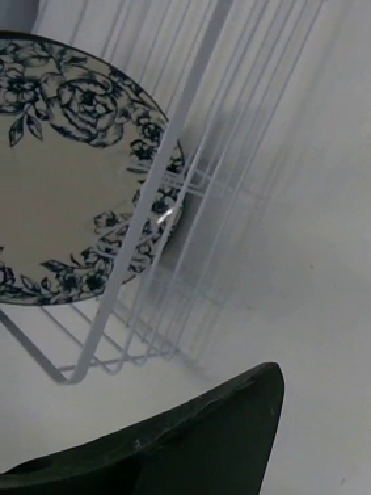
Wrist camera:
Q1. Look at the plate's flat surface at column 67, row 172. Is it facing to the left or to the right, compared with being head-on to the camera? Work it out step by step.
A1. Normal (right, down, forward): x=0.34, y=0.38, z=-0.86
Result: right

